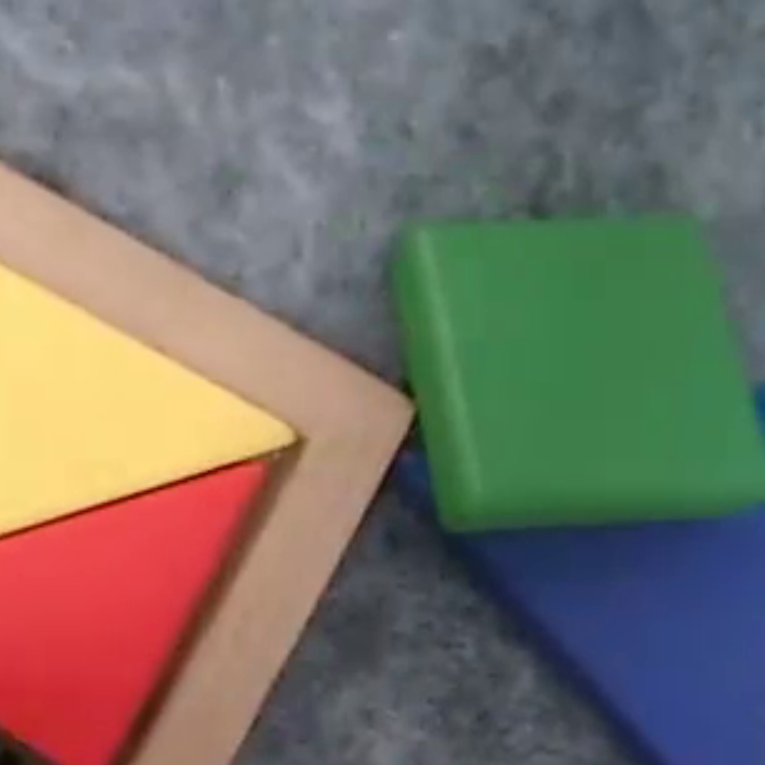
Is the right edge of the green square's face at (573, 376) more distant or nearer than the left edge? More distant
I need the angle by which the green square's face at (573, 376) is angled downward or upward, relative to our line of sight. 24 degrees upward
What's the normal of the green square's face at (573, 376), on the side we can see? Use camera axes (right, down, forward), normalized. (0.36, -0.36, -0.86)
